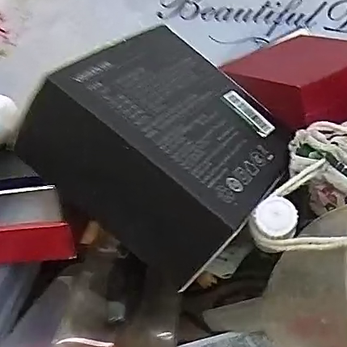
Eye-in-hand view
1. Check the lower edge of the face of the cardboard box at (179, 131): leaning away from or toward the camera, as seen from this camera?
toward
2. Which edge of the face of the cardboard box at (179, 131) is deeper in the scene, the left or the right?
right
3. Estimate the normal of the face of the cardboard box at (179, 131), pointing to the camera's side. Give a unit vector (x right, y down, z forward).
x=0.49, y=-0.64, z=-0.59
